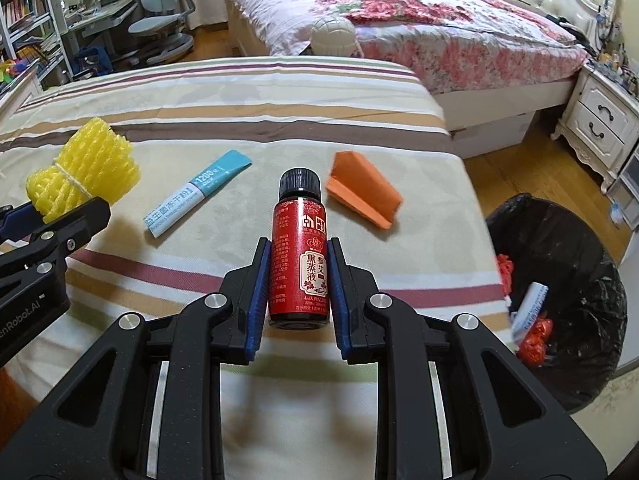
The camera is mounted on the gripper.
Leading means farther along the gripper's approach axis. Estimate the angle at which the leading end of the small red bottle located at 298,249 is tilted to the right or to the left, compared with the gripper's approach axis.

0 degrees

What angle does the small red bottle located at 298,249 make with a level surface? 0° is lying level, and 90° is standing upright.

4 degrees

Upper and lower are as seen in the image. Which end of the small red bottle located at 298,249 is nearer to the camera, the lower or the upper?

lower

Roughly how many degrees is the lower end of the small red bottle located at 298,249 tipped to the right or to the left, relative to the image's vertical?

0 degrees

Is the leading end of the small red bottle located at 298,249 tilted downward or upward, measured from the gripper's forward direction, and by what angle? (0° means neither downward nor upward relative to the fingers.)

up by 35 degrees

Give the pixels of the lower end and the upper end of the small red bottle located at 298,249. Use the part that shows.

299,329 and 298,167

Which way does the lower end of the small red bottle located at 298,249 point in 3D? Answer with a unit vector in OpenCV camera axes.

x=0.04, y=0.88, z=-0.46

